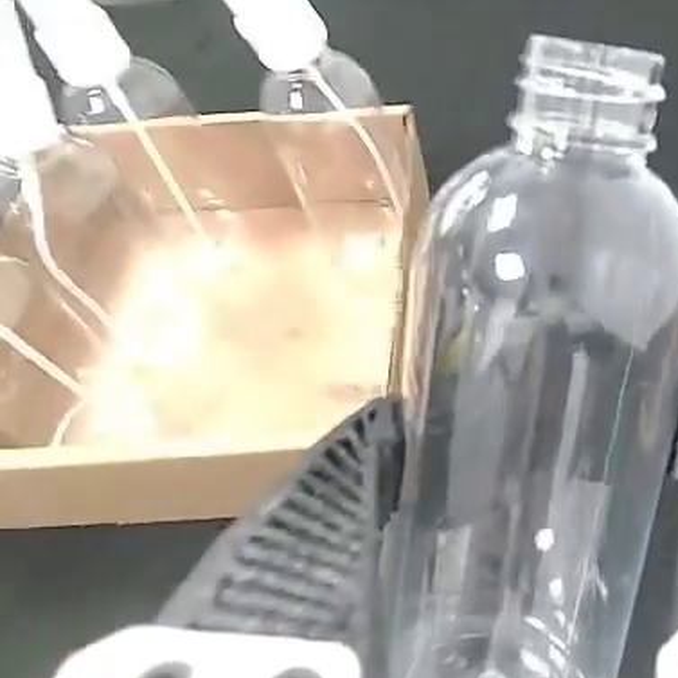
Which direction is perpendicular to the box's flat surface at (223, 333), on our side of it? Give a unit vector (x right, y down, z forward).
(-0.29, -0.47, -0.83)

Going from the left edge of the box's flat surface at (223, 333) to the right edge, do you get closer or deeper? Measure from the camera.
closer

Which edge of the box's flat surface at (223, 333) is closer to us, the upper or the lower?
lower

